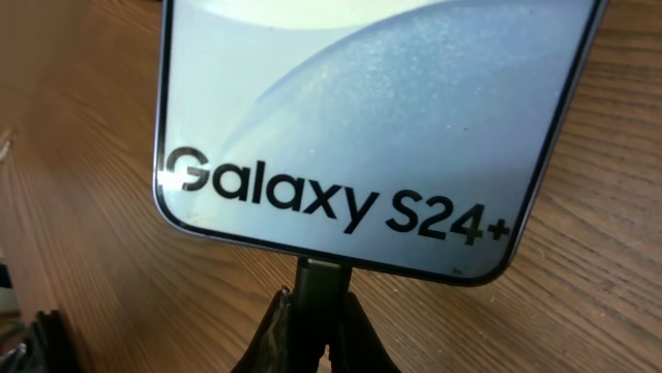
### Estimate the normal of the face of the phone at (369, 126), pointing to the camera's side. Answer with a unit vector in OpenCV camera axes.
x=-0.06, y=0.19, z=-0.98

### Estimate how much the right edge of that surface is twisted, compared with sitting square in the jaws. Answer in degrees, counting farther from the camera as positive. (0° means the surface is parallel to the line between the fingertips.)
-4

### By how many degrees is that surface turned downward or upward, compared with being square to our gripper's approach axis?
14 deg up

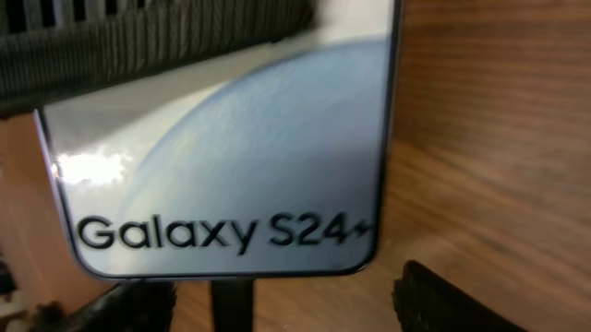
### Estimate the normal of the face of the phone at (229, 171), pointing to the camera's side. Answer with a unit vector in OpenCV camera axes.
x=0.04, y=0.24, z=-0.97

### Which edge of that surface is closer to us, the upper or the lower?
Upper

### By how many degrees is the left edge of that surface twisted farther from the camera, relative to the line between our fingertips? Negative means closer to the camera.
-2

